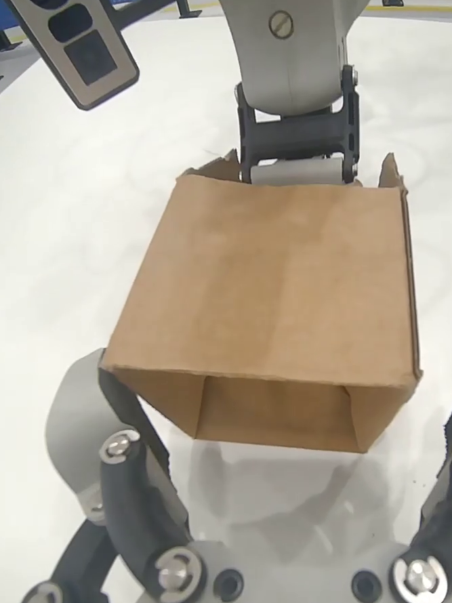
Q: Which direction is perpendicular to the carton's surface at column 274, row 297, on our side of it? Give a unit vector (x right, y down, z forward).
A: x=-0.21, y=-0.58, z=-0.78
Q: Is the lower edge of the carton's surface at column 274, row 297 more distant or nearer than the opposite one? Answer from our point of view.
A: Nearer.
